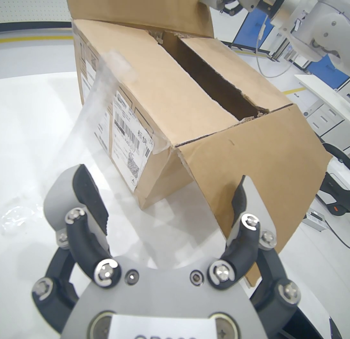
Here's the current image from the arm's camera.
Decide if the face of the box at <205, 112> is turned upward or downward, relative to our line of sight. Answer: up
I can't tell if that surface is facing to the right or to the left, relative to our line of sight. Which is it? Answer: right
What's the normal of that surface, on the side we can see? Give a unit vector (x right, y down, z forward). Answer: (0.37, -0.50, -0.78)
